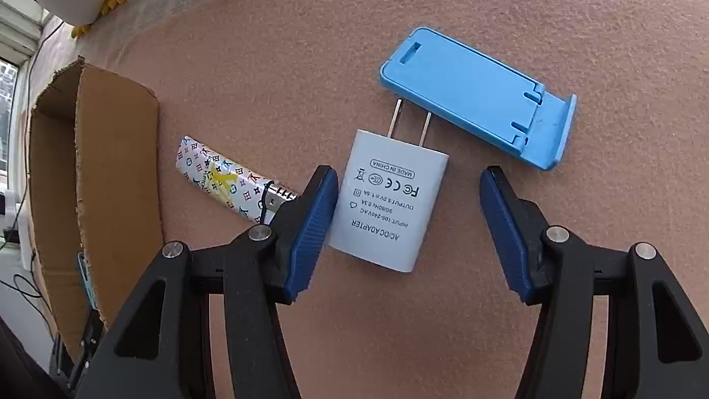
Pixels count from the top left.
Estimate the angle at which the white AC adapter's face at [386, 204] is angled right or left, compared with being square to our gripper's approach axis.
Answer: Left by 8°.
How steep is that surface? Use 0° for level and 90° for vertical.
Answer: 2°.
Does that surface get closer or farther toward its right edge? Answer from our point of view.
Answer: Closer.
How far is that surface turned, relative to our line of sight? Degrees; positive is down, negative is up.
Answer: 5
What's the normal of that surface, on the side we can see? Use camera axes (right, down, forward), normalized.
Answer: (-0.28, 0.08, -0.96)
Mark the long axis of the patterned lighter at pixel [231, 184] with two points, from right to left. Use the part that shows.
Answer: [288, 213] and [176, 150]
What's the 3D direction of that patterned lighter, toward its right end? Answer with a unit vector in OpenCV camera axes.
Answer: (0.91, 0.32, -0.26)
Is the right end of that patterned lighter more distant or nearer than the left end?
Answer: Nearer.
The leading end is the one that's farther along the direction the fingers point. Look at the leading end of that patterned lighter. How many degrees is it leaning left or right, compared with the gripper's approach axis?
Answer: Left by 75°.
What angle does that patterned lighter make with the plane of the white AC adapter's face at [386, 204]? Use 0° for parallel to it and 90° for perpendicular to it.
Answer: 1°.
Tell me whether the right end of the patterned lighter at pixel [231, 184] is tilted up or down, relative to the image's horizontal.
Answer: Down.
